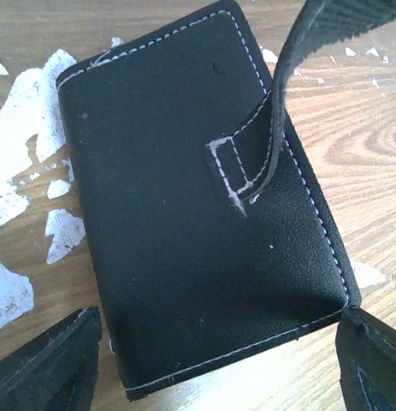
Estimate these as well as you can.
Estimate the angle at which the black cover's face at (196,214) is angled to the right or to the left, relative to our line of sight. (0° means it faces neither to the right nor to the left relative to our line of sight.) 9 deg left.
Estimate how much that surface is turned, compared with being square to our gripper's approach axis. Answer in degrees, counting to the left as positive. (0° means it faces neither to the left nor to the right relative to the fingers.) 6
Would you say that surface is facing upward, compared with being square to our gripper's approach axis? Yes.
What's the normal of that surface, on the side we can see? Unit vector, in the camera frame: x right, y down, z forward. (-0.15, -0.11, -0.98)
